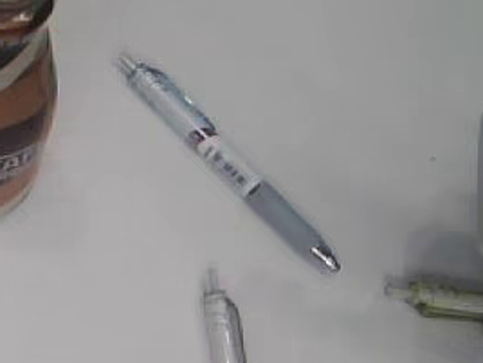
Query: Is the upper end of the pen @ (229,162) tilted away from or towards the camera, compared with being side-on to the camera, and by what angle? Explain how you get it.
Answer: Ends: upper (122,53); lower (337,272)
Axis, lower to upper (right, down, forward): (-0.69, -0.72, 0.10)
Result: 7 degrees away from the camera
